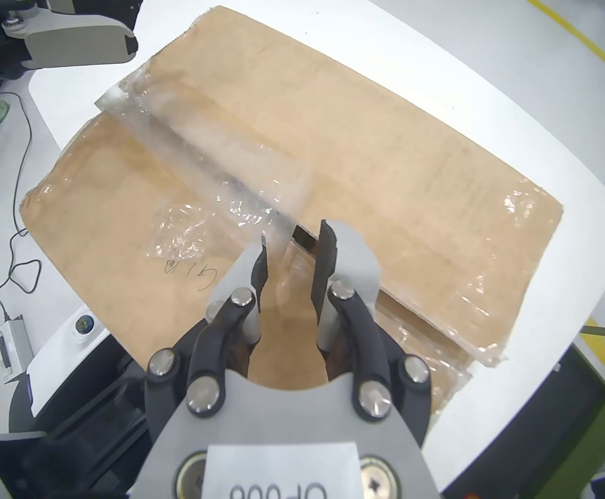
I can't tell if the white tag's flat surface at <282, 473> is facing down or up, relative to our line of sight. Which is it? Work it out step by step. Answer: Normal (right, down, forward): x=0.02, y=-0.81, z=-0.58
Result: up
